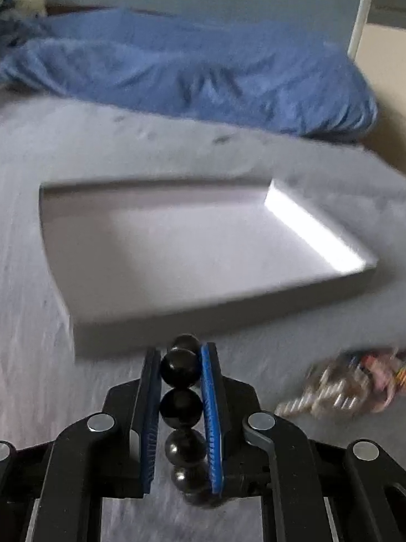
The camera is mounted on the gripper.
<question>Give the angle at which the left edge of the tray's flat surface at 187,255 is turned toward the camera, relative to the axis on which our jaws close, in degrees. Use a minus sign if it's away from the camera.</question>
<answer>9</answer>
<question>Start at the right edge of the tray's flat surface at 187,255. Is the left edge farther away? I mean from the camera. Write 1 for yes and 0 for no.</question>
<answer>0</answer>
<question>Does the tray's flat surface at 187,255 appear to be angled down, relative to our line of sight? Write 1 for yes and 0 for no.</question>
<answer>0</answer>
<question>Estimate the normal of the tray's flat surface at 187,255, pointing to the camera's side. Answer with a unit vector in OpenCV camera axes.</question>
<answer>x=0.21, y=-0.78, z=-0.60</answer>
